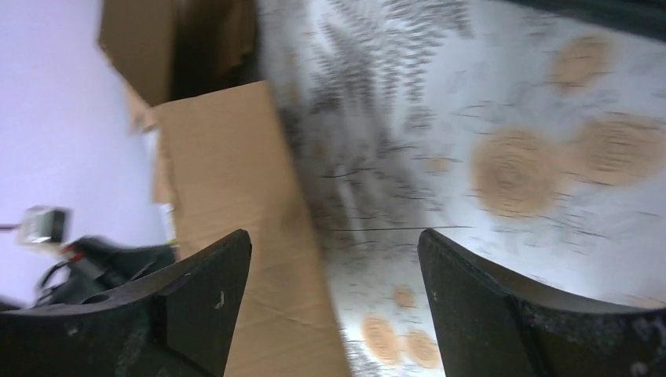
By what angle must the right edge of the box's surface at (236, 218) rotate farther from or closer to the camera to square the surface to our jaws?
Turn it 7 degrees closer to the camera
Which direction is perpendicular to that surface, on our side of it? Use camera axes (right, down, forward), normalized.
[0.11, -0.13, -0.99]
